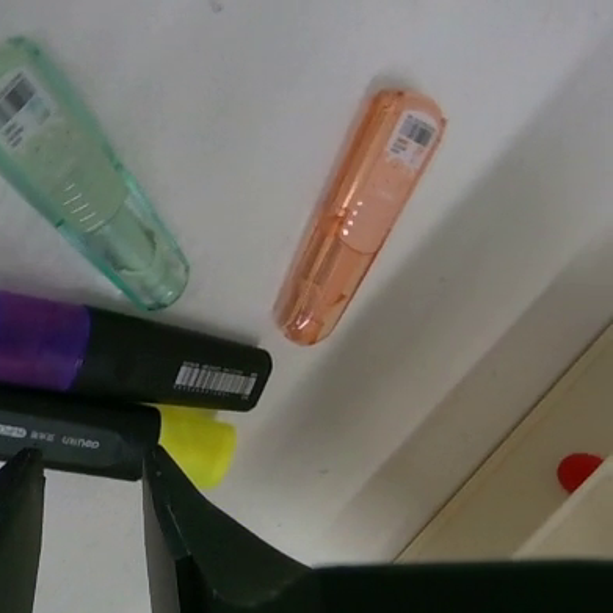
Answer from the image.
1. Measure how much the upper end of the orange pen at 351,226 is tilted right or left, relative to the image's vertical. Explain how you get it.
Ends: upper 423,96; lower 289,339
Result: 29 degrees right
